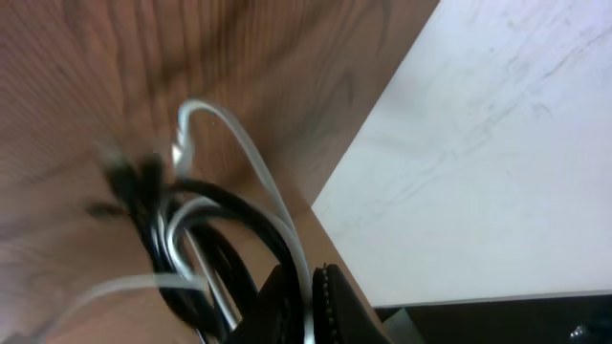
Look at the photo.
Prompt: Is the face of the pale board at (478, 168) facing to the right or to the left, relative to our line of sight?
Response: to the left

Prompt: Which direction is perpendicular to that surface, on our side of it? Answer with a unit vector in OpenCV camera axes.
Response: x=-0.84, y=0.41, z=-0.35

